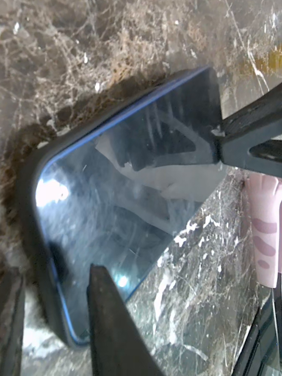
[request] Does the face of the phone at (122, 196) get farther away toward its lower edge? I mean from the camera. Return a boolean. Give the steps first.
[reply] Normal (right, down, forward): [0.83, 0.14, -0.53]
Result: true
